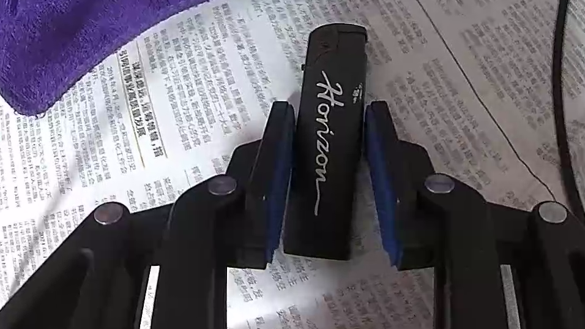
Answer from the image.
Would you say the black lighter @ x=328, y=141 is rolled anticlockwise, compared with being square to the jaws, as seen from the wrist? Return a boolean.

False

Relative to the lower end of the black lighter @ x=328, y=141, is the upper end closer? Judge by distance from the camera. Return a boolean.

False

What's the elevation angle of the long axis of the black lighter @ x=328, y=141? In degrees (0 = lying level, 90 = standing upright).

2°.

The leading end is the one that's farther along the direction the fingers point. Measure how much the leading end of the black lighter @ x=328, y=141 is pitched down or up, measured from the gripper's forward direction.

46° up.

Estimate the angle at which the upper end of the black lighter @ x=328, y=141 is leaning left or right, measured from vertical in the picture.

7° right.

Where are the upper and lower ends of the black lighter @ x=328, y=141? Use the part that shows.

x=342, y=23 and x=313, y=257

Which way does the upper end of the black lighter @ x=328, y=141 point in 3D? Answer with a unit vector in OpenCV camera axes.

(0.15, -0.98, 0.10)

